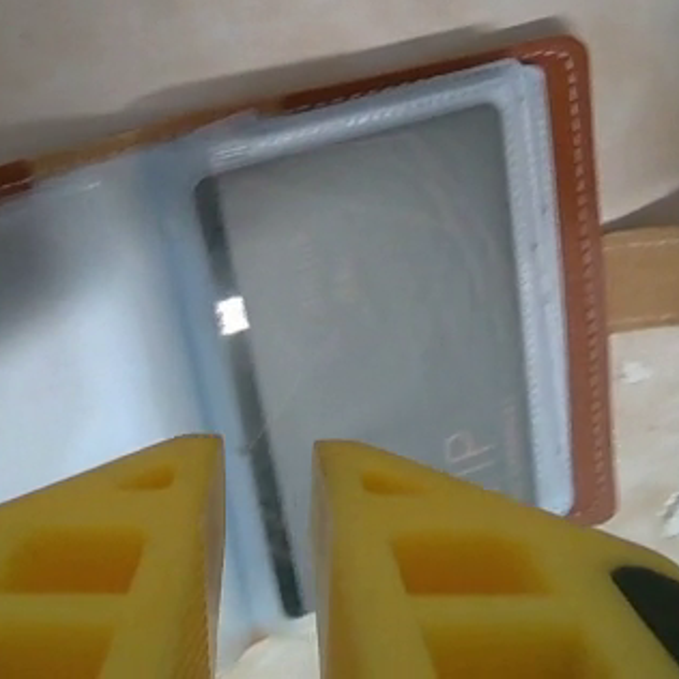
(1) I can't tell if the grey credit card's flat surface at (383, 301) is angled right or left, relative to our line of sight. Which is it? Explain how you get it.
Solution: Normal (right, down, forward): (0.36, 0.41, -0.84)
Result: Right.
